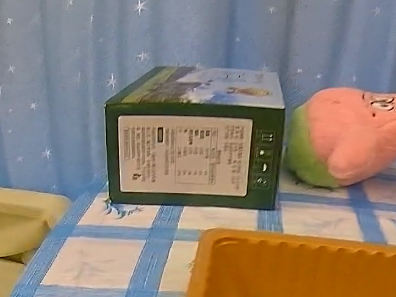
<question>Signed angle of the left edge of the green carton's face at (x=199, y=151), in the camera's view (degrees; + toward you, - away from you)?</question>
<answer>-7</answer>
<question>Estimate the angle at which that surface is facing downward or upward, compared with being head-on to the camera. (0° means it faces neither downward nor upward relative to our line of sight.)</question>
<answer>Downward by 17°.</answer>
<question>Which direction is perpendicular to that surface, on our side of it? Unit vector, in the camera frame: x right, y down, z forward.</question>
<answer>(-0.12, 0.29, -0.95)</answer>
